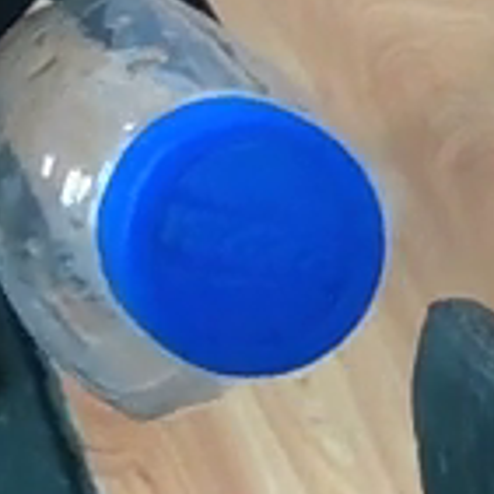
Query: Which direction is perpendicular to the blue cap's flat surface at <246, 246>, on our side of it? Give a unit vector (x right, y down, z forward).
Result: (0.16, 0.00, -0.99)
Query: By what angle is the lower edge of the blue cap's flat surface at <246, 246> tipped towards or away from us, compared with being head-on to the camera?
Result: 0 degrees.
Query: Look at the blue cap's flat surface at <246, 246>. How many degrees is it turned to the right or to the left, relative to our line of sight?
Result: Right by 9 degrees.
